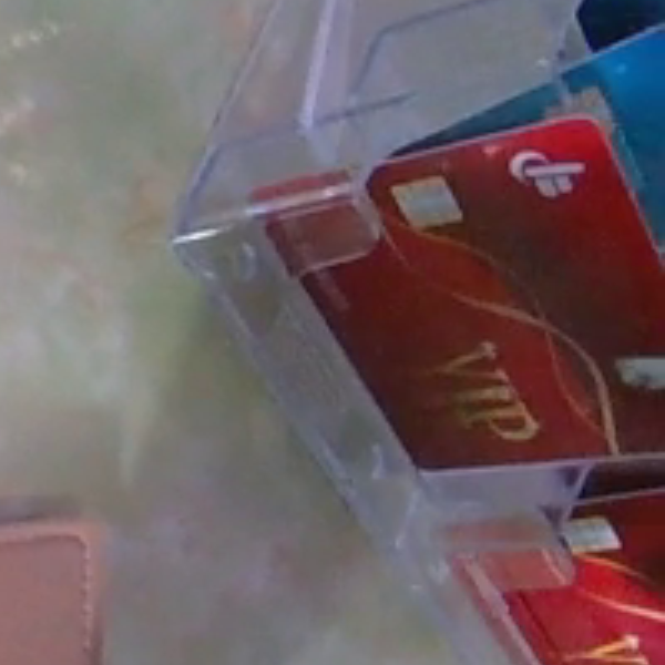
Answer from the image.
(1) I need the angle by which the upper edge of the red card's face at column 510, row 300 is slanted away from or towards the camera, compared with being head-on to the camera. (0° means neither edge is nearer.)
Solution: towards the camera by 46°
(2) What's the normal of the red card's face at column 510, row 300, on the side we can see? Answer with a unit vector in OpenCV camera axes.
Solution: (-0.10, 0.74, -0.67)
